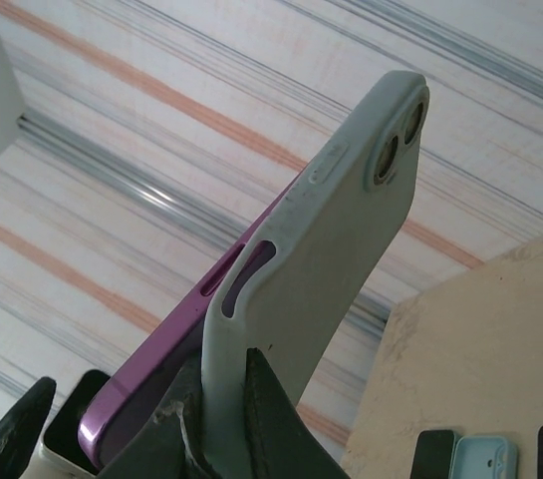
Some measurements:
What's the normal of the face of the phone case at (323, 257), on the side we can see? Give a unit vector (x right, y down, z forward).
(0.80, 0.34, -0.50)
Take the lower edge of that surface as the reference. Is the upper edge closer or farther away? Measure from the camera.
Closer
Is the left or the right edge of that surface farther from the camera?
The right edge
